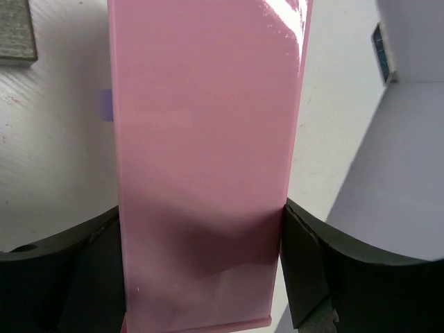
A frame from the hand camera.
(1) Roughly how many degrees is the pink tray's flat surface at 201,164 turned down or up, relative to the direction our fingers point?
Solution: 32° up
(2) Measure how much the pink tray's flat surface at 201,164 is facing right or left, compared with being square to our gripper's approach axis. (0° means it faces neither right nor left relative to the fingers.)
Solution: 15° right
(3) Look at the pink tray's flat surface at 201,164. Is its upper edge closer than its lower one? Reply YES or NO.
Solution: YES
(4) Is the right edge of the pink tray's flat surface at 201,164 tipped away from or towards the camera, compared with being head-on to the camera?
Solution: away
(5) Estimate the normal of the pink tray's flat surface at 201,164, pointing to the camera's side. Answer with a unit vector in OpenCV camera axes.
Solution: [0.22, 0.30, -0.93]
